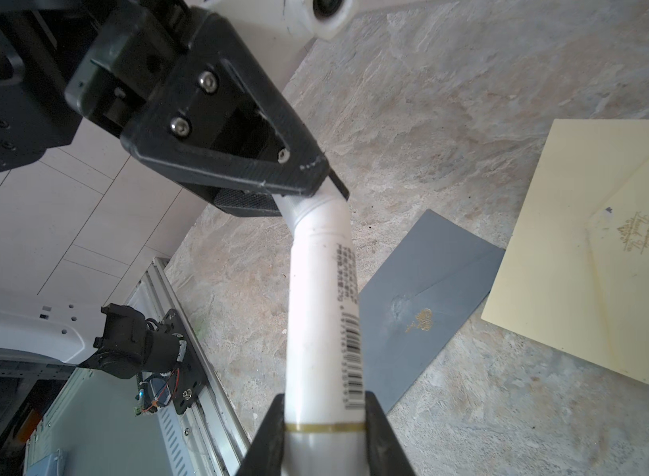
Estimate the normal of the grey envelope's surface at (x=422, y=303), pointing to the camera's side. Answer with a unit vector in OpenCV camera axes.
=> (-0.51, -0.44, -0.74)
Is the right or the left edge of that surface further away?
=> left
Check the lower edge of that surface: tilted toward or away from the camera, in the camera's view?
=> toward
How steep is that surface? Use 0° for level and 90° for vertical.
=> 1°
